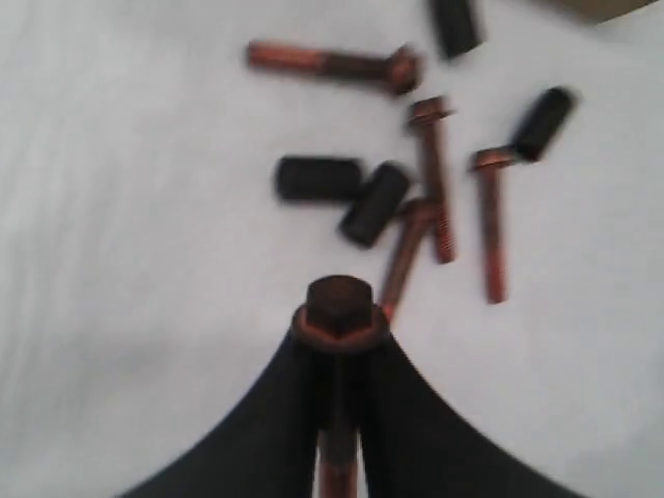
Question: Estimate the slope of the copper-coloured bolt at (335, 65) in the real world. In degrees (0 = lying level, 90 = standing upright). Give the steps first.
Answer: Ends: right (421, 76); left (248, 52)
Axis, left to right (right, down, forward): (0.99, 0.10, 0.10)
Up: (0.36, 0.14, -0.92)
Result: 16 degrees

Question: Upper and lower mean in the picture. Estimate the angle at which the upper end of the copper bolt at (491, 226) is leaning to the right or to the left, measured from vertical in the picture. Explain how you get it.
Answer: Ends: upper (486, 149); lower (497, 303)
Result: to the left by 4 degrees

